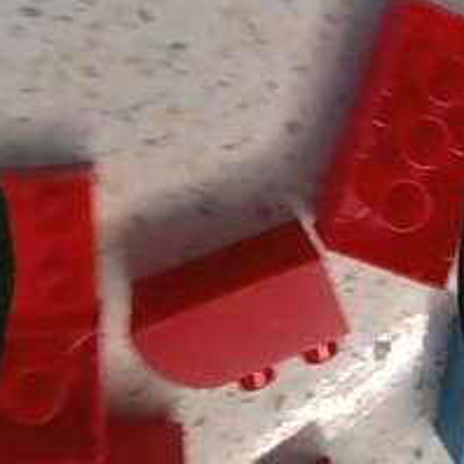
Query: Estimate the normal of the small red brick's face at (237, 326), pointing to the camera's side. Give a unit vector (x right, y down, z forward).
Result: [0.12, 0.30, -0.95]
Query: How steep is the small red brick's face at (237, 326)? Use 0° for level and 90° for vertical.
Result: 2 degrees
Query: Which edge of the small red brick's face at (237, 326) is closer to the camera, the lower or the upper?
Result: Upper
